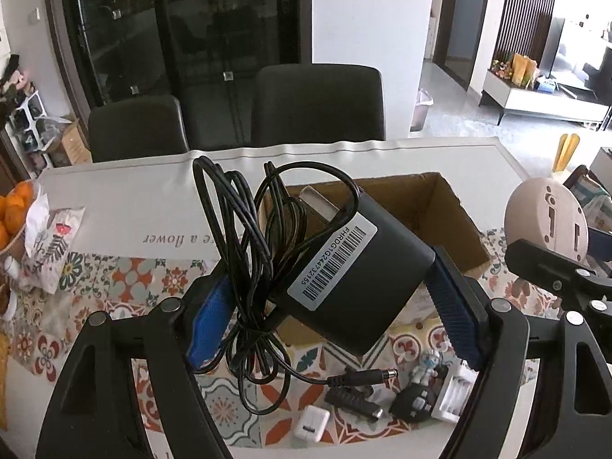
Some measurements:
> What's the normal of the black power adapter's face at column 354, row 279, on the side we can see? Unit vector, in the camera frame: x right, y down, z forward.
[0.07, -0.06, -1.00]
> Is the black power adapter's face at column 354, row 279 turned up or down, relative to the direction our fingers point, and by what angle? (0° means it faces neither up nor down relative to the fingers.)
30 degrees up
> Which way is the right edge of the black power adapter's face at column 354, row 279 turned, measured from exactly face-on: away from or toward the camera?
Away from the camera
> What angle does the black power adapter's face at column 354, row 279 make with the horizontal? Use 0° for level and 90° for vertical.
34 degrees
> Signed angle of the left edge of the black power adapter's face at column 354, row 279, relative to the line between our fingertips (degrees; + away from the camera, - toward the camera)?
-9
